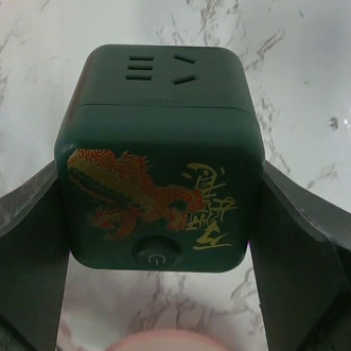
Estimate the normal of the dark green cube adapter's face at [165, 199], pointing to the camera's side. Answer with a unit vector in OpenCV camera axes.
(-0.03, 0.64, -0.77)
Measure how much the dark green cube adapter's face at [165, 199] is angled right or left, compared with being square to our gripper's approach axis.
left by 3°
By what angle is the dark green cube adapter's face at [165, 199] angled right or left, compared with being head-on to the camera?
left by 3°
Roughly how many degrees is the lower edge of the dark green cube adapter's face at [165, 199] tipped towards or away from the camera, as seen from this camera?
away by 43°
